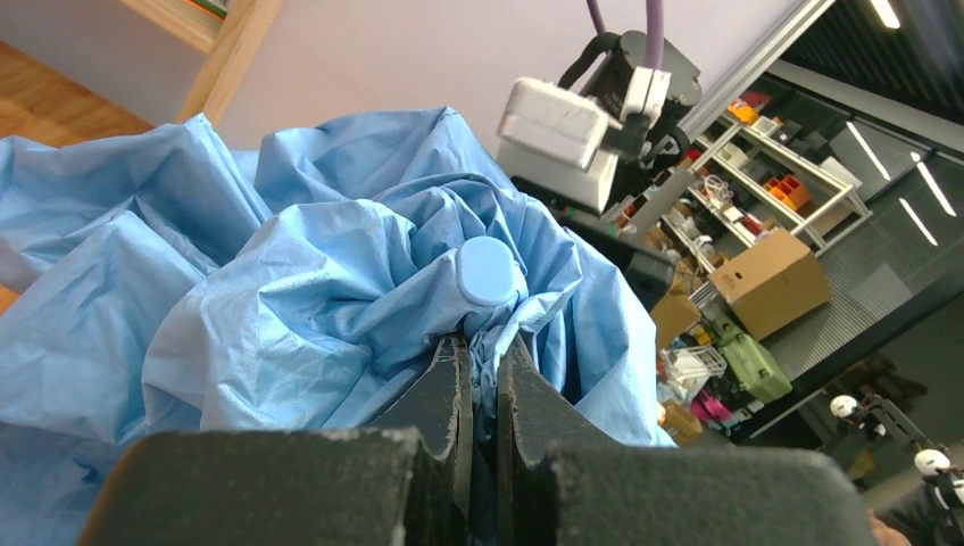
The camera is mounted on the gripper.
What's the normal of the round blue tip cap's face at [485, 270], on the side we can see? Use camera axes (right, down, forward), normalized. [0.23, -0.44, -0.87]
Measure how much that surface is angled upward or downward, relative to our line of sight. 27° upward.
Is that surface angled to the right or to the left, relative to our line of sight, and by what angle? 15° to the right.
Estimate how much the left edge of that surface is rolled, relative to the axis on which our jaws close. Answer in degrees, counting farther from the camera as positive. -13
